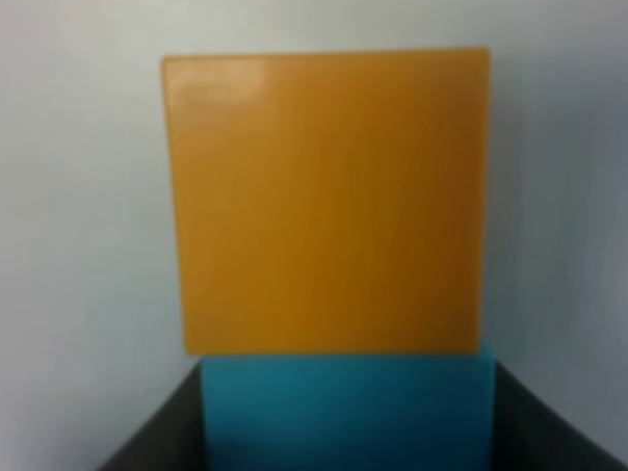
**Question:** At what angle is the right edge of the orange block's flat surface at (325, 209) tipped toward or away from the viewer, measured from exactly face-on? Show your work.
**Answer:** Normal (right, down, forward): (-0.04, 0.28, -0.96)
Result: 1 deg toward the viewer

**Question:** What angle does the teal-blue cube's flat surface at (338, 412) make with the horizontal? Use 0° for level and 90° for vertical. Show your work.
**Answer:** Normal (right, down, forward): (-0.05, 0.26, -0.96)
Up: (0.00, 0.24, -0.97)
Result: 3 deg

